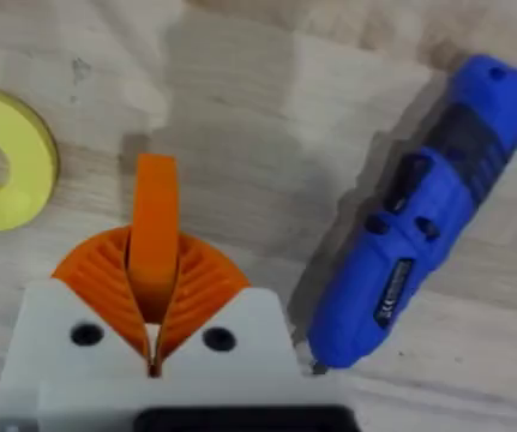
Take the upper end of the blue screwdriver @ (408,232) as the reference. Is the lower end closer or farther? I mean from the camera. Farther.
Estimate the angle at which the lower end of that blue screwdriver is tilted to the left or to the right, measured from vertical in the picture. To the left by 32 deg.
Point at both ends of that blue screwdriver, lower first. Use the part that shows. (318,374) and (515,62)
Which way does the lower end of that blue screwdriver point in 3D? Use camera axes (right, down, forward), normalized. [-0.39, 0.87, 0.31]
